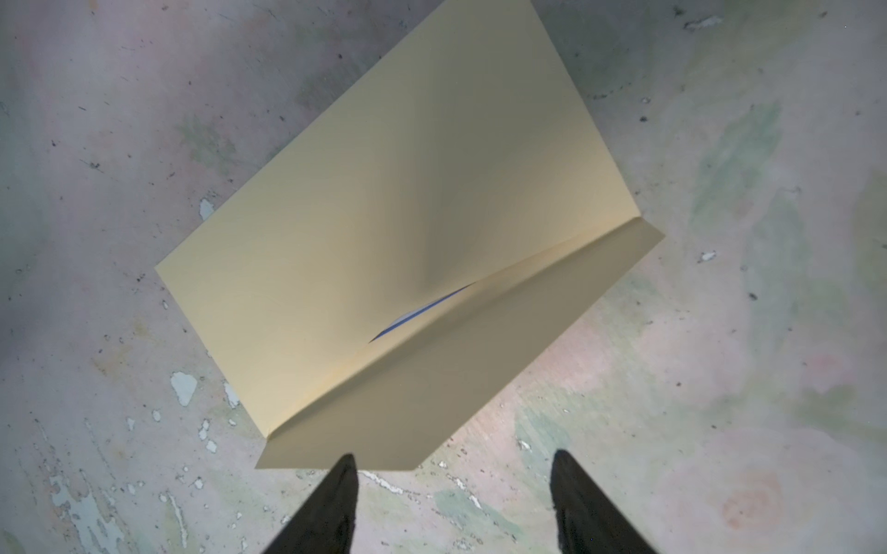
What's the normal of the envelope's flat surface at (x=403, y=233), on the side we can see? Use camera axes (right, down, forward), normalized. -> [-0.20, 0.13, -0.97]
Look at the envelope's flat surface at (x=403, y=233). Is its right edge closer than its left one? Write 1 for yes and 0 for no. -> 1
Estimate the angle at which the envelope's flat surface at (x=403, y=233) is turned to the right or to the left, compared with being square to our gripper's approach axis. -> To the left by 11 degrees
